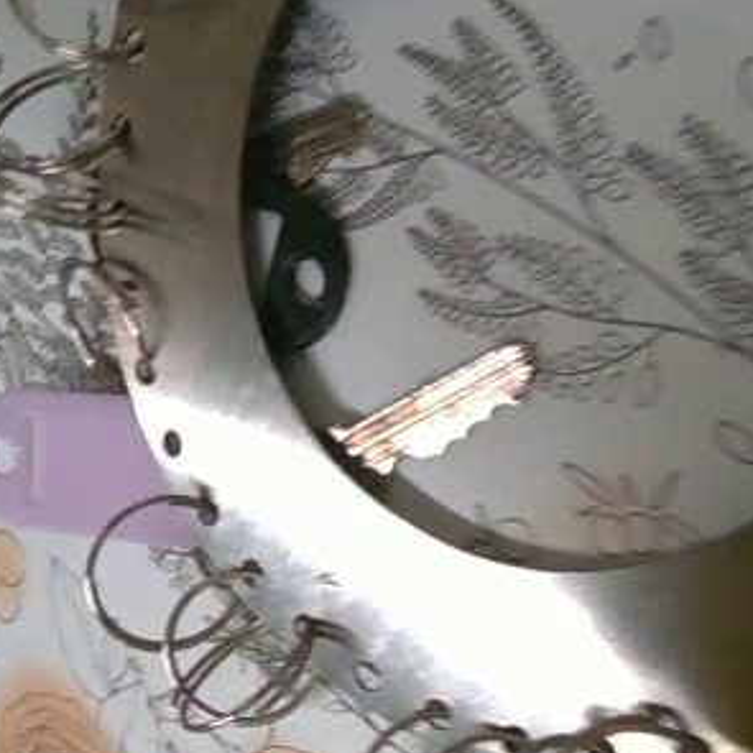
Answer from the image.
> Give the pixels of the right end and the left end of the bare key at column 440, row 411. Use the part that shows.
column 535, row 360 and column 345, row 462
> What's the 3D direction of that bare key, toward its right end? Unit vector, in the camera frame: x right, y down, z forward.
[0.76, -0.44, -0.48]
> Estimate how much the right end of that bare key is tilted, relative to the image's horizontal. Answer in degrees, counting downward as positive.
-28
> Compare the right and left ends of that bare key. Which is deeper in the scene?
Left.
